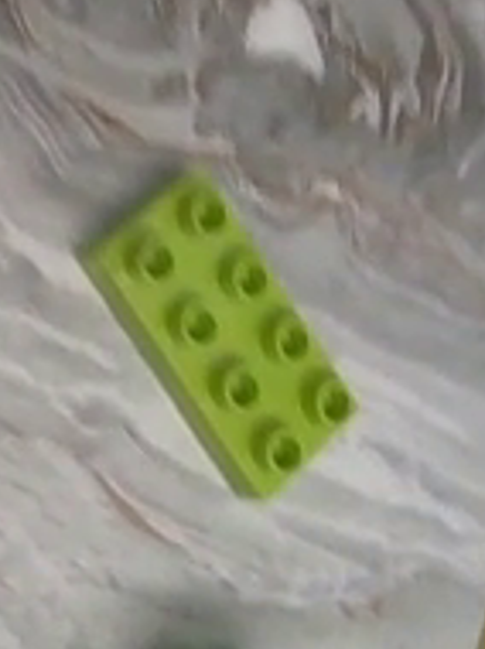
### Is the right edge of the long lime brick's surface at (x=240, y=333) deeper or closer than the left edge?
deeper

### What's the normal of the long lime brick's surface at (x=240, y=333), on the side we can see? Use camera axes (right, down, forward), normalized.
[0.58, -0.02, -0.82]

